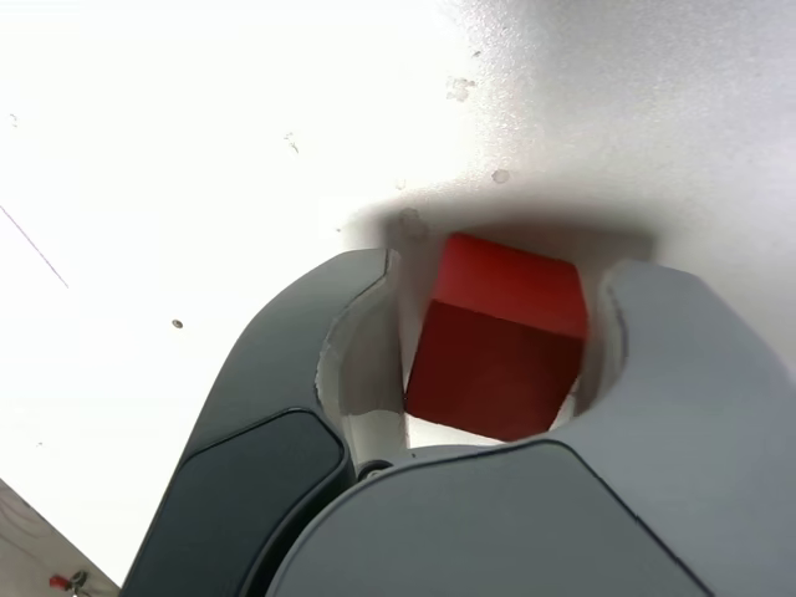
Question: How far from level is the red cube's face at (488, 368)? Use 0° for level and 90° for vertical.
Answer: 8 degrees

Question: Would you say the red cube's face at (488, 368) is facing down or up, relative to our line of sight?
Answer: down

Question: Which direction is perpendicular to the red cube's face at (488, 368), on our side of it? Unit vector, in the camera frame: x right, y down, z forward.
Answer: x=-0.21, y=0.41, z=-0.89

